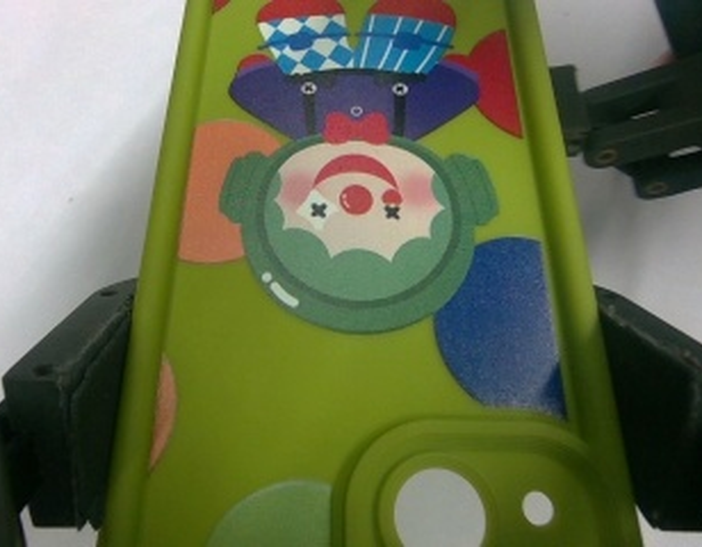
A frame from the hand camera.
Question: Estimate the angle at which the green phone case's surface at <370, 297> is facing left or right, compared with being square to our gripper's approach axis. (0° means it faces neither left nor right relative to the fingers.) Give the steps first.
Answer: Normal (right, down, forward): [0.06, -0.34, -0.94]
Fingers: [-0.09, -0.30, 0.95]
Result: 2° left

